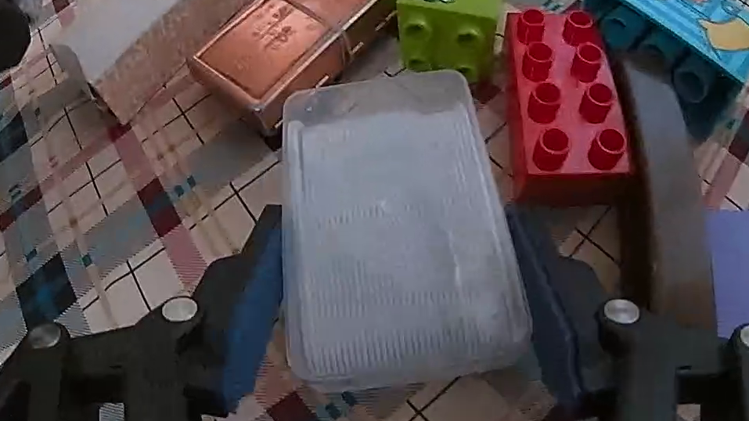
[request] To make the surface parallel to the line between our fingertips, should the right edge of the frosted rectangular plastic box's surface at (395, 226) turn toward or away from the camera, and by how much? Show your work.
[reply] Normal (right, down, forward): (-0.12, -0.40, -0.91)
Line between the fingertips: (1.00, 0.01, -0.04)
Result: Turn it 5 deg away from the camera
